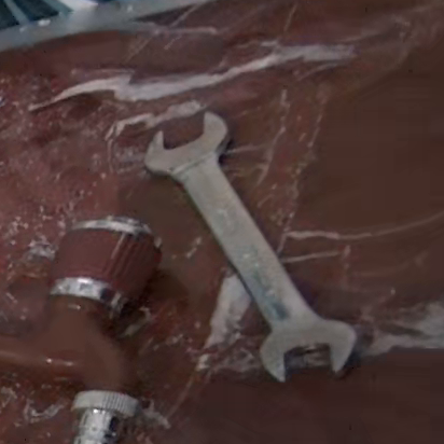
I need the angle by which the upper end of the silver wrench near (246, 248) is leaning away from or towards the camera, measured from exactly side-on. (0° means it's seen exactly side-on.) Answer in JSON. {"direction": "away", "degrees": 37}
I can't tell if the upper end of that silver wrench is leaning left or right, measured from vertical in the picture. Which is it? Left.
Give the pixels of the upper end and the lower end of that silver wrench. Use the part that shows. (171, 125) and (325, 377)
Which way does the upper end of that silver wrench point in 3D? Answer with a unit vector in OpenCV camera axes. (-0.37, -0.69, 0.62)
